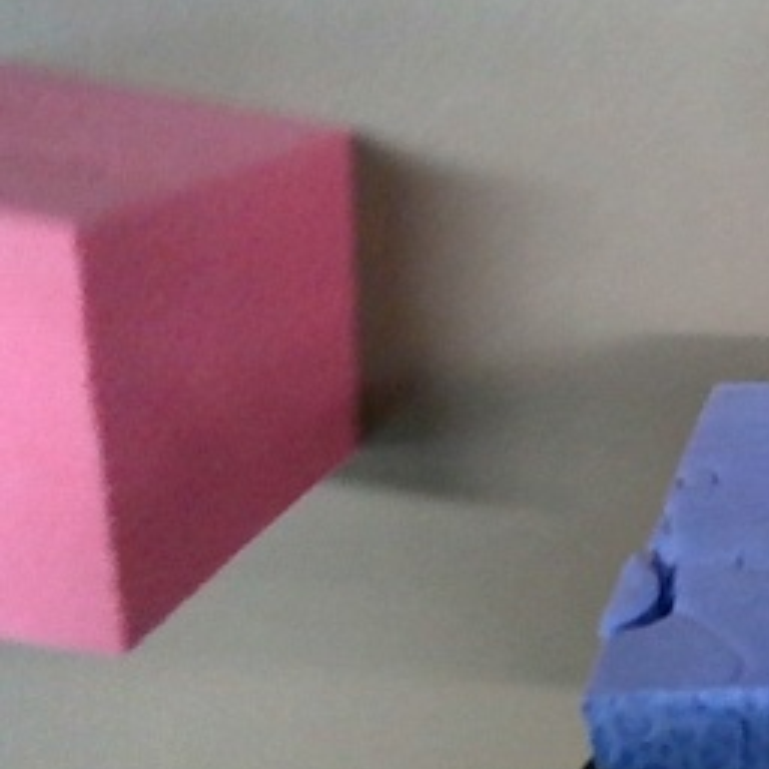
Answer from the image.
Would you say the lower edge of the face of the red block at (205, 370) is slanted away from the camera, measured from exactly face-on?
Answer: Yes
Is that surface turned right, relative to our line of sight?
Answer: Yes
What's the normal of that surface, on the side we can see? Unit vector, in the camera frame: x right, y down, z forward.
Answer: x=0.89, y=0.18, z=-0.41
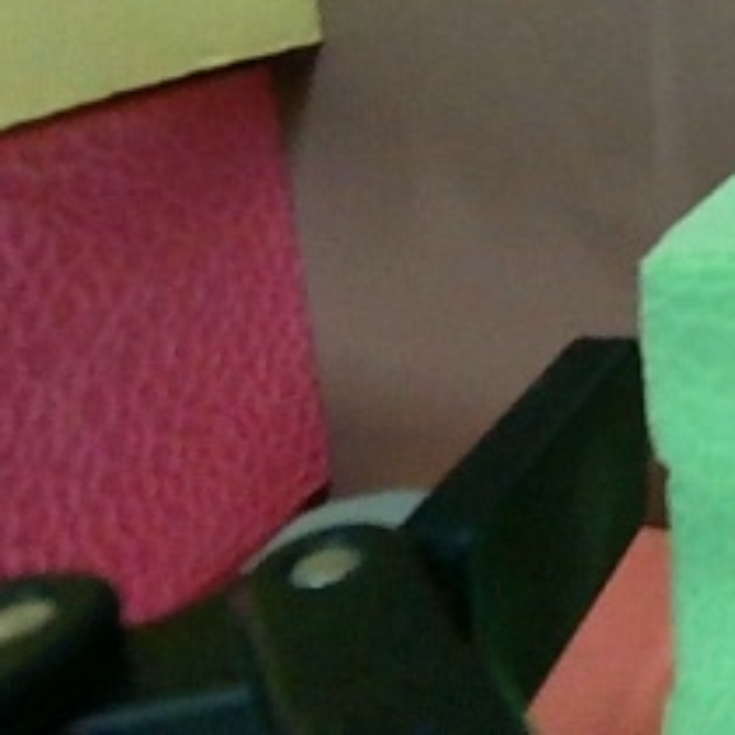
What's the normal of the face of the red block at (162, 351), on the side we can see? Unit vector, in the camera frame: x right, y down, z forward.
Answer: x=0.87, y=0.00, z=-0.50
